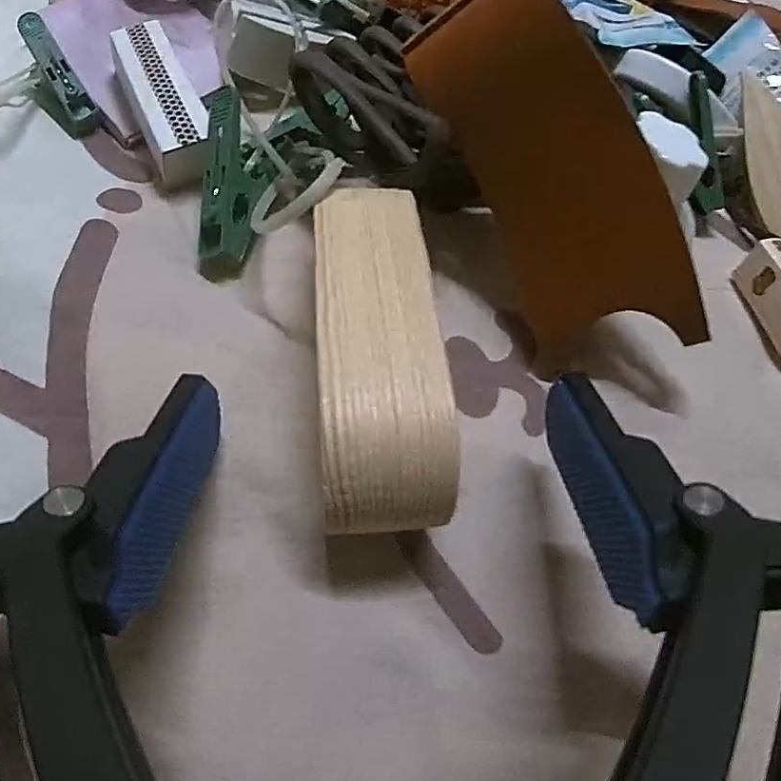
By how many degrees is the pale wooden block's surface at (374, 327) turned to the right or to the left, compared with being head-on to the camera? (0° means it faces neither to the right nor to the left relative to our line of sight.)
0 deg
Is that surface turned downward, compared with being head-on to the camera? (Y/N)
N
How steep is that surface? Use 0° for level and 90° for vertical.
9 deg
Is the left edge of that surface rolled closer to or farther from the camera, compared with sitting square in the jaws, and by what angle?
0 deg
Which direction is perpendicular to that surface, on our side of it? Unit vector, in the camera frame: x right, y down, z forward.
[0.03, -0.48, -0.88]
